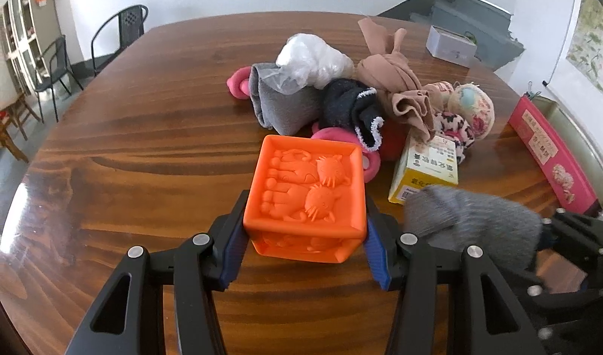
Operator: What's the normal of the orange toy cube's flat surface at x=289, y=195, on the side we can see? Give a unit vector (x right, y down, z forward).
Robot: [0.03, -0.57, -0.82]
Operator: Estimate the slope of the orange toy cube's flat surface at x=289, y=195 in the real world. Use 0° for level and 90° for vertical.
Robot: 2°
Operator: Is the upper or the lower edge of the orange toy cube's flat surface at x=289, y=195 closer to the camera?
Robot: the lower edge
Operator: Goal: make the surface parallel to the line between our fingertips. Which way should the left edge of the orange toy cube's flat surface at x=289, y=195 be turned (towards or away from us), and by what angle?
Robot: turn it 1° away from us
